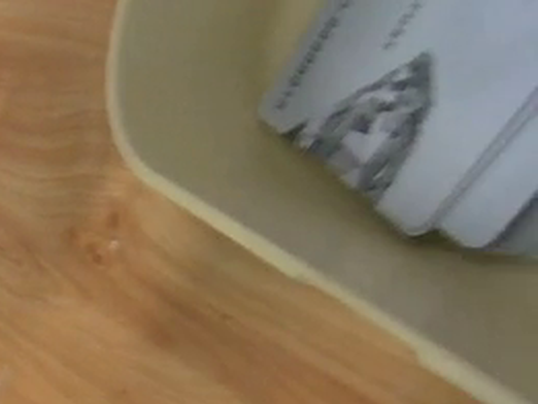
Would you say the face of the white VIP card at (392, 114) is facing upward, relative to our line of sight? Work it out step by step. Normal (right, down, forward): x=-0.74, y=-0.19, z=-0.64
Result: Yes
